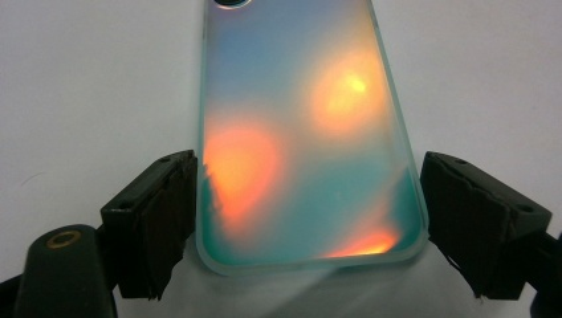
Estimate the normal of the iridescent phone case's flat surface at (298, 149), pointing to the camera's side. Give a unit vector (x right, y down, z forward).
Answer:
[-0.03, -0.36, -0.93]
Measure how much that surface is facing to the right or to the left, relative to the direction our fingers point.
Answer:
Left by 2°
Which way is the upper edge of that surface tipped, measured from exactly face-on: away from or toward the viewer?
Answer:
Away
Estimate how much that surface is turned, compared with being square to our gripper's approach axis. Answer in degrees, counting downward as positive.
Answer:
-39
